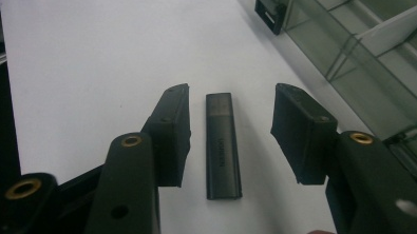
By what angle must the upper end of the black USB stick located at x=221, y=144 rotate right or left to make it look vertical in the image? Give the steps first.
Ends: upper x=219, y=93; lower x=224, y=199
Result: Turn it right by 3 degrees
